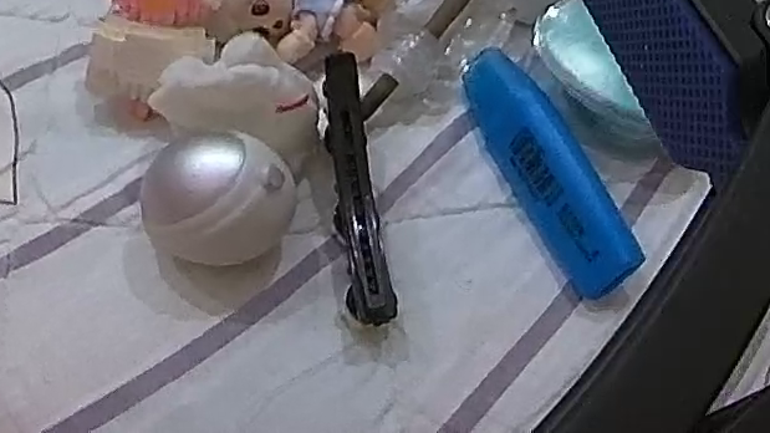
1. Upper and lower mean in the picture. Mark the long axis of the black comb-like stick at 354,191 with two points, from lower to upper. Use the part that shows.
374,328 and 333,52
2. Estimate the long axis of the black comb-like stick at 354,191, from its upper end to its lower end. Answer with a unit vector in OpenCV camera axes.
[0.17, 0.92, -0.35]
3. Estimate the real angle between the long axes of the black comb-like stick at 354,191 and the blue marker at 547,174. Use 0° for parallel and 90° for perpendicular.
13 degrees
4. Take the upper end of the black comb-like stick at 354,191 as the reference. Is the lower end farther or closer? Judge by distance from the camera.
closer
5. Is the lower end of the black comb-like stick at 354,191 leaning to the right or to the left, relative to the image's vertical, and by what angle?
to the right by 9 degrees
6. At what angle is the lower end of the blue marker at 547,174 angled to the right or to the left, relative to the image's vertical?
to the right by 33 degrees
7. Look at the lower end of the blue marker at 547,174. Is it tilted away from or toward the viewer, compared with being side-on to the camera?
toward the viewer
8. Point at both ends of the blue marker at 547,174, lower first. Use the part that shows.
622,287 and 471,57
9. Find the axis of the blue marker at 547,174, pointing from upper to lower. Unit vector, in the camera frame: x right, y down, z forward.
[0.34, 0.82, -0.47]
